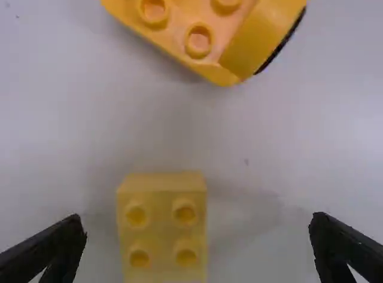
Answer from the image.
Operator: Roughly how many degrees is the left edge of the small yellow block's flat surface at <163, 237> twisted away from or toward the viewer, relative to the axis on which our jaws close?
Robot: toward by 3 degrees
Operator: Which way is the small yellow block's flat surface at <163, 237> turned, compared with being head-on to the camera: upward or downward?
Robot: down
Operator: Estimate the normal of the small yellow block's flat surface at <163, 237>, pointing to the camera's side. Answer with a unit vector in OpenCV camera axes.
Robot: x=0.02, y=0.18, z=-0.98
